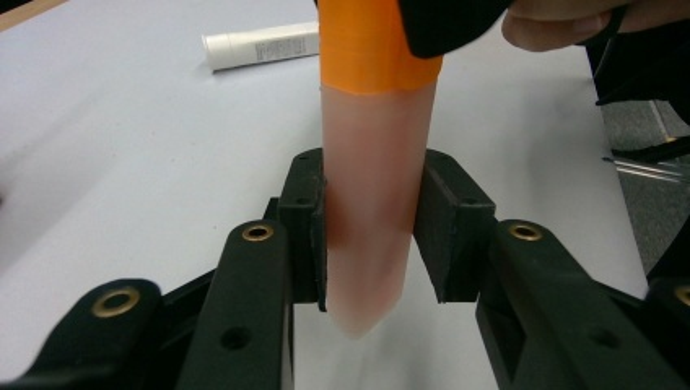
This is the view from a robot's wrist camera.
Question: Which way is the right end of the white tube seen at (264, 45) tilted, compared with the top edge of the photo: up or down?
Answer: up

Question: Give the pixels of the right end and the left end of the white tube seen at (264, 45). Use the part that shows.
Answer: (320, 37) and (205, 54)

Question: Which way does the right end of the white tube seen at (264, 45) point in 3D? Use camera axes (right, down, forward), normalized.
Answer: x=0.94, y=-0.25, z=0.25

